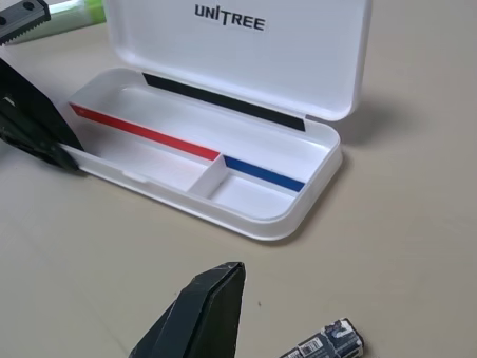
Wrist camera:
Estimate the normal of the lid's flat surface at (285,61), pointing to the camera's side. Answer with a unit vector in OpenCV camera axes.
[-0.60, 0.37, -0.71]

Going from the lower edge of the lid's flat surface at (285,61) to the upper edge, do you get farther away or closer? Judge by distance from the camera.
closer

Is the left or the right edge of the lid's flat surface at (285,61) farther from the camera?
the left edge

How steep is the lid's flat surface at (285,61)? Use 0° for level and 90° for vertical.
68°

